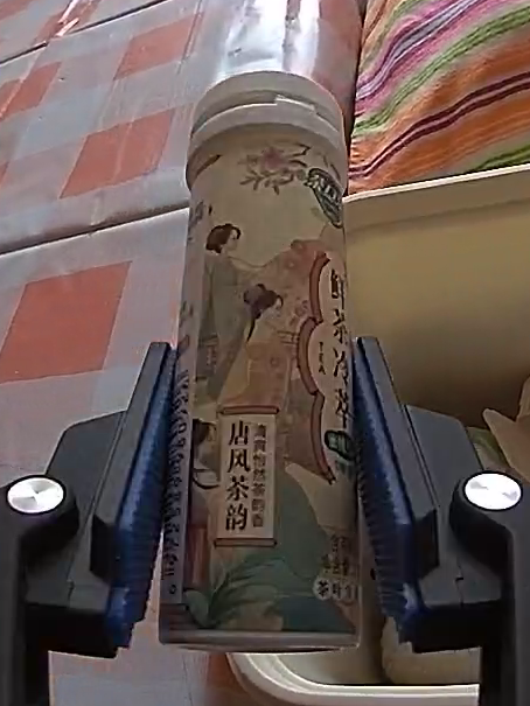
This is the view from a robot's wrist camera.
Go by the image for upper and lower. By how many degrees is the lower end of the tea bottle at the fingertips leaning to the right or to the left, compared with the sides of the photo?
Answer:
1 degree left.
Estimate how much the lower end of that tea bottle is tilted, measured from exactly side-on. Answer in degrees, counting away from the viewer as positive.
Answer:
-26
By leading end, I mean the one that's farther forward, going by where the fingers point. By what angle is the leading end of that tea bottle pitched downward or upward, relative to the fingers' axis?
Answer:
38 degrees up.
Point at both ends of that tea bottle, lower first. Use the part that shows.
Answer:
x=260, y=652 and x=269, y=72
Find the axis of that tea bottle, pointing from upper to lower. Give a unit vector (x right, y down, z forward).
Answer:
[-0.01, 0.92, -0.39]
